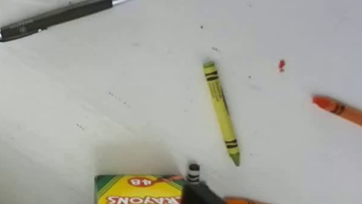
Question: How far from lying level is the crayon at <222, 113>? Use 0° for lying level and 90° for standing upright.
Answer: 2 degrees

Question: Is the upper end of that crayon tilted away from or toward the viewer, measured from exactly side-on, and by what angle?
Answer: Toward the viewer by 21 degrees

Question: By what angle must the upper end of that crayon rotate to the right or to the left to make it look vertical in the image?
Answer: Turn it to the right by 16 degrees

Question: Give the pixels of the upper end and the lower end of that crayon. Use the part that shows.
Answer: <207, 61> and <237, 165>

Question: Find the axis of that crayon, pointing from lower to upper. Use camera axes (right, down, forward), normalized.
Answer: (-0.27, -0.91, -0.31)

